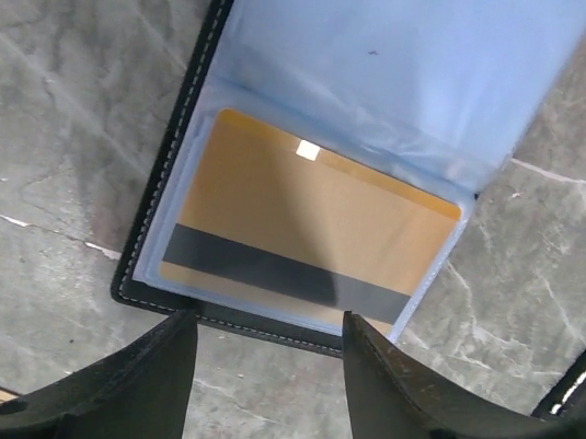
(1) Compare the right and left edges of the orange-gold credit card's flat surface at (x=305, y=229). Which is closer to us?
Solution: left
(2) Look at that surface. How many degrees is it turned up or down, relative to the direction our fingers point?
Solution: 23° up
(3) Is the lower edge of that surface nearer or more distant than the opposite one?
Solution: more distant
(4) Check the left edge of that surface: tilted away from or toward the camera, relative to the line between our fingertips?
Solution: toward
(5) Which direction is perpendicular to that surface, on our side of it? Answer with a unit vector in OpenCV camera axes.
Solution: x=0.23, y=0.37, z=-0.90
